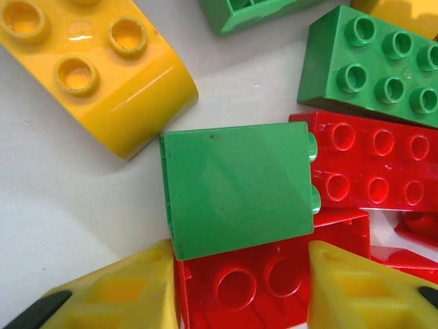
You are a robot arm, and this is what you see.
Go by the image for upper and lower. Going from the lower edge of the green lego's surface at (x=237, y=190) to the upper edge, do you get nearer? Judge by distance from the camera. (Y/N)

Y

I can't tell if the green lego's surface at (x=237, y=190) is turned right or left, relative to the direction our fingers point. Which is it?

right

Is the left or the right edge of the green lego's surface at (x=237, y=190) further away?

right

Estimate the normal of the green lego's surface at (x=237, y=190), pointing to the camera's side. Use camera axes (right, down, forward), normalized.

(0.24, 0.07, -0.97)

